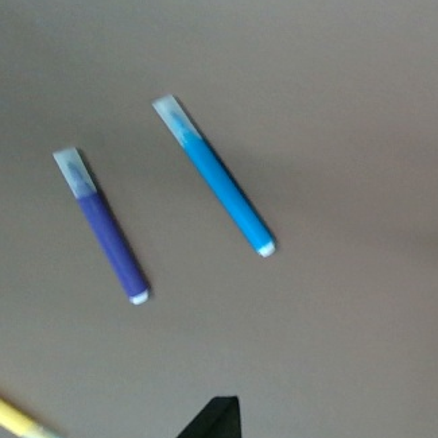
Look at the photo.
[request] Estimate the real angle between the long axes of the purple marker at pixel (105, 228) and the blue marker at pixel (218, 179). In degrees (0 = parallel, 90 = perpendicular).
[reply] 14°
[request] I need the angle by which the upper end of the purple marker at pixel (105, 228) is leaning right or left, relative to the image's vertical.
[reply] 28° left
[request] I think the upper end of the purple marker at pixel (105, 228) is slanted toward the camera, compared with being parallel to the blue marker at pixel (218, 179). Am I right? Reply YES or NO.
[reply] YES
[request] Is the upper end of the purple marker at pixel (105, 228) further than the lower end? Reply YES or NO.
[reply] NO
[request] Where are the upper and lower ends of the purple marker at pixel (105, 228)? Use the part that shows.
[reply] (63, 149) and (144, 301)
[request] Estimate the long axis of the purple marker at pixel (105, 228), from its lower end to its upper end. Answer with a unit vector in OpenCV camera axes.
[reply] x=-0.37, y=-0.90, z=-0.25
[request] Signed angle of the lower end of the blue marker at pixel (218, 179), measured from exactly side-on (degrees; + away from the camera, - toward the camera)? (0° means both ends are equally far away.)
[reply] 2
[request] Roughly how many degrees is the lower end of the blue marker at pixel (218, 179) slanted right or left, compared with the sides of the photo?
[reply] 35° right
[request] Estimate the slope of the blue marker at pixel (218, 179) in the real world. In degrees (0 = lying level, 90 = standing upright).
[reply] 1°
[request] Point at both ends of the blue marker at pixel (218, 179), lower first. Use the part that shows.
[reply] (270, 254) and (161, 97)
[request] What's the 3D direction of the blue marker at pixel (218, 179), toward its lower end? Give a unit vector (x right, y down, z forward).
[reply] x=0.55, y=0.83, z=0.10
